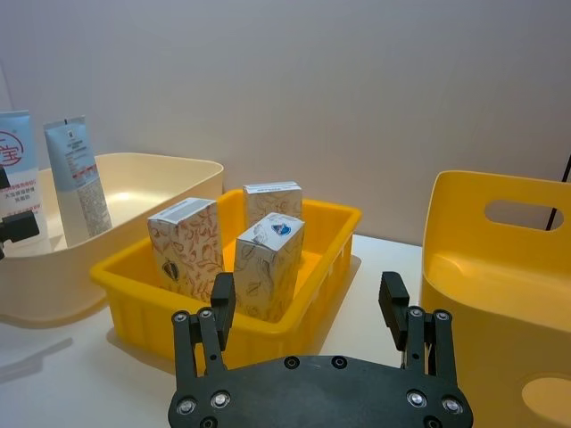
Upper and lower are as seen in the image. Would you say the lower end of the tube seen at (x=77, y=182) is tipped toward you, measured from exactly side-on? Nope
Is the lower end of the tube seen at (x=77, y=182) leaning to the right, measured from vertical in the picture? Yep
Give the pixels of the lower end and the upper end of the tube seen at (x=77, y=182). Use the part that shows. (x=90, y=242) and (x=63, y=117)
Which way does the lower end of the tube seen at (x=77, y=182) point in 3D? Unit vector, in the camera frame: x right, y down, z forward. [-0.01, 0.92, 0.38]
